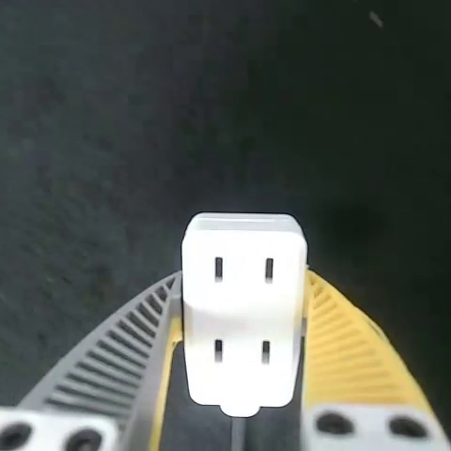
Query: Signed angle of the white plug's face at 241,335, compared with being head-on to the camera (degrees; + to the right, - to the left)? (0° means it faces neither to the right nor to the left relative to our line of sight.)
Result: 0
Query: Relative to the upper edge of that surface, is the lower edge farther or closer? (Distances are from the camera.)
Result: farther
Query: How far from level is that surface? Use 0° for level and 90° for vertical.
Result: 8°
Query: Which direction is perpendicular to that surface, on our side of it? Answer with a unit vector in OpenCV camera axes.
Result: x=-0.04, y=0.30, z=-0.95
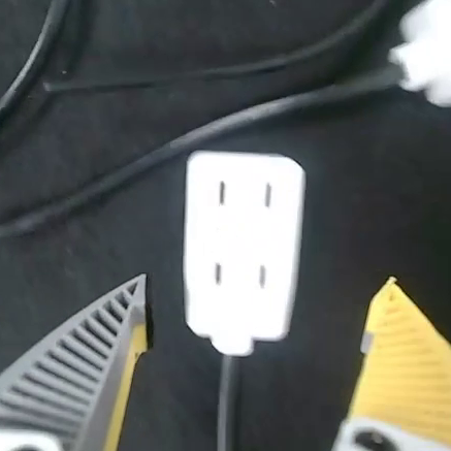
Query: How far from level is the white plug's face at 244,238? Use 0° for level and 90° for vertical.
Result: 4°
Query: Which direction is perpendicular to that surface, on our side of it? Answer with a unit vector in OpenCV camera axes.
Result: x=0.07, y=0.18, z=-0.98
